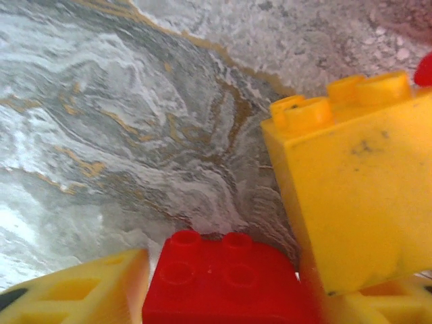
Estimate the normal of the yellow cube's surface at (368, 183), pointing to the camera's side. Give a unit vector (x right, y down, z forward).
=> x=-0.03, y=0.26, z=-0.96
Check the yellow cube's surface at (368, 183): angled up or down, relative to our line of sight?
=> Down.
